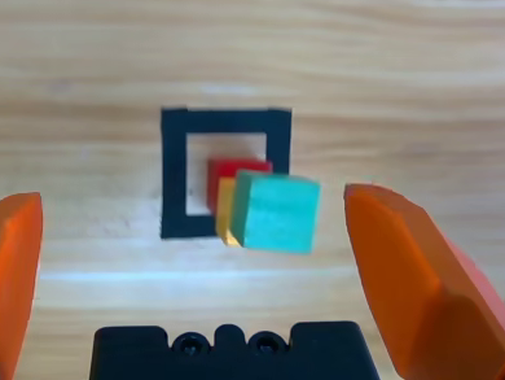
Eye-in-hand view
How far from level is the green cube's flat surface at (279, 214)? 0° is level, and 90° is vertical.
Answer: 5°.
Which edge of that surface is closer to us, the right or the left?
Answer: Left.
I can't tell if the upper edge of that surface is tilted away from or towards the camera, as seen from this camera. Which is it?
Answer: Towards.
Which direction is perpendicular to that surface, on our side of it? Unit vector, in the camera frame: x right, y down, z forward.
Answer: [0.31, 0.14, -0.94]
